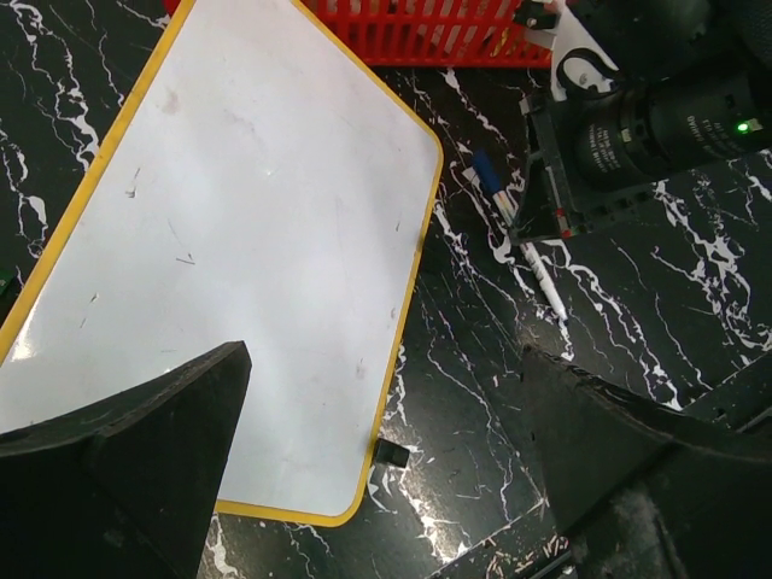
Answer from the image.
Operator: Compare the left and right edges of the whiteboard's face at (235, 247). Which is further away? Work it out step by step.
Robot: Normal (right, down, forward): x=0.69, y=-0.08, z=-0.72
Result: Right.
